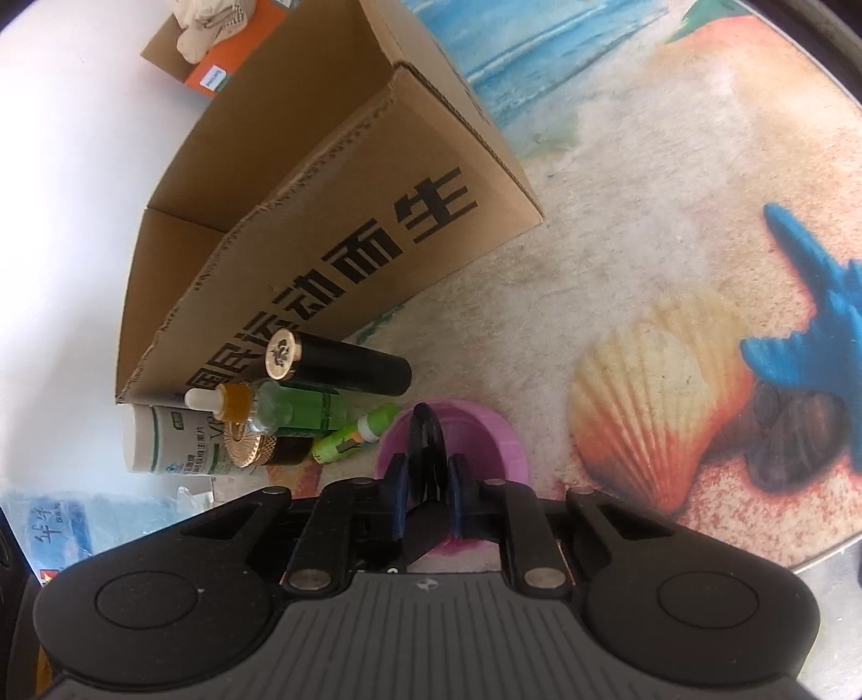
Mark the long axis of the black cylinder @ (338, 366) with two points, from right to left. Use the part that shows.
(411, 381) and (266, 351)
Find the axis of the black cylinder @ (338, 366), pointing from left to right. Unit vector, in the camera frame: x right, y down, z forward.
[0.59, 0.18, 0.79]
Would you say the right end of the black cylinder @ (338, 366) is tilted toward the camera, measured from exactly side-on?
No.
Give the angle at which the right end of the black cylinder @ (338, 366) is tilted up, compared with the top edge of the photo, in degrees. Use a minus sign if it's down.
-12
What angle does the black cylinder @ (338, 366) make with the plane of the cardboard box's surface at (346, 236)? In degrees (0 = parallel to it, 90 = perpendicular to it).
3°.
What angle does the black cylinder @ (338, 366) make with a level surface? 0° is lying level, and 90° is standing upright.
89°.
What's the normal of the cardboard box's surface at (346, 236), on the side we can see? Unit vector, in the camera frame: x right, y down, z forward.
[0.25, 0.91, -0.34]
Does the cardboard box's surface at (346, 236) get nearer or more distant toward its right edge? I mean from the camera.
More distant.
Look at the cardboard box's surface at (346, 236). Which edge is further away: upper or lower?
Lower.
